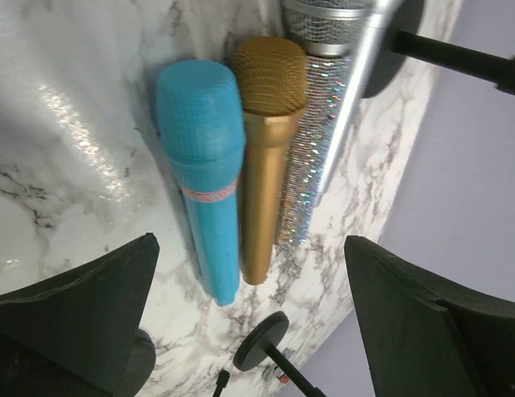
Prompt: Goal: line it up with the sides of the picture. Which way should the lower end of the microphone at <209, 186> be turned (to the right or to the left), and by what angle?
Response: turn it left by 7 degrees

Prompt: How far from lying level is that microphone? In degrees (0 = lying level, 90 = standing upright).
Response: 4 degrees

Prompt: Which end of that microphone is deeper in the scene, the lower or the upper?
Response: lower

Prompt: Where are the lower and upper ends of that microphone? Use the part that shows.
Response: <225, 305> and <193, 60>

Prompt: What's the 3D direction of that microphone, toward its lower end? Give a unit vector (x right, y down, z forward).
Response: x=-0.02, y=0.66, z=0.75

